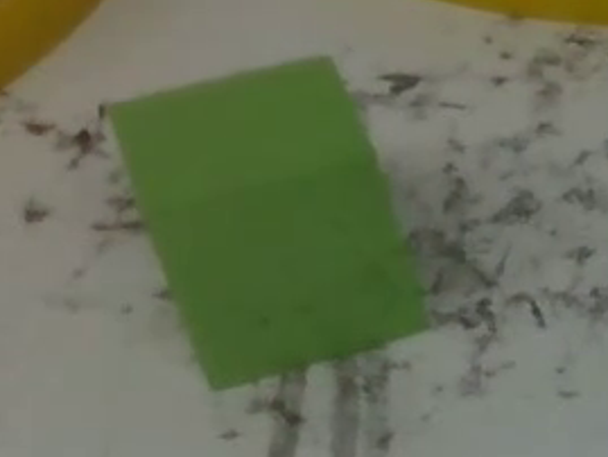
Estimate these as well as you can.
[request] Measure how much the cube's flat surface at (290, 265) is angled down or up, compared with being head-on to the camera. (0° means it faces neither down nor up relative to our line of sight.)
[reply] Down by 30°
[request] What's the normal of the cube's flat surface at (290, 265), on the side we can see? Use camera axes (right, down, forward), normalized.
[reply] x=0.13, y=0.48, z=-0.87
